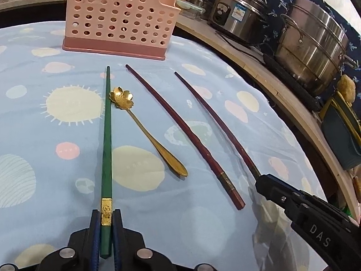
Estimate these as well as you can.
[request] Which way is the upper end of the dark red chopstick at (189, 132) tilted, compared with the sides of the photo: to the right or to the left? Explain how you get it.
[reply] Ends: upper (125, 65); lower (242, 208)
Result: Left
